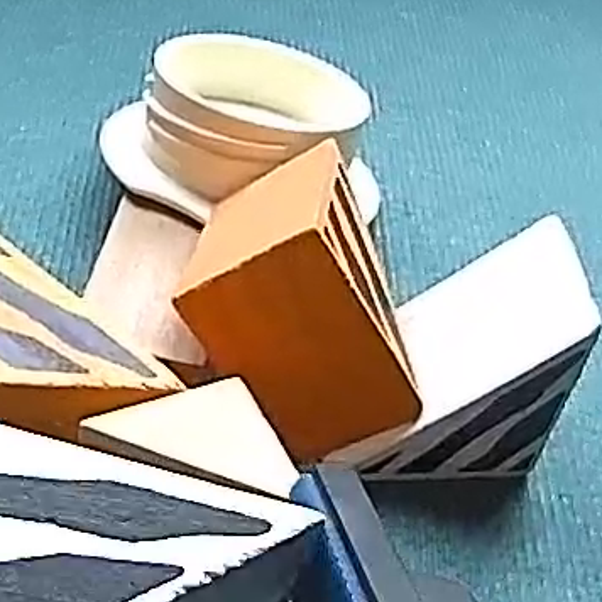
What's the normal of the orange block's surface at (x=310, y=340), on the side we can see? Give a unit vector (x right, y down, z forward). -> x=-0.08, y=0.43, z=-0.90
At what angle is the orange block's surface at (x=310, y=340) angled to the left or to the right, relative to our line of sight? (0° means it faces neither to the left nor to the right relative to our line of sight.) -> 5° left
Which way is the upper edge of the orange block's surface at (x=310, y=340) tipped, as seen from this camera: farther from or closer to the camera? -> closer
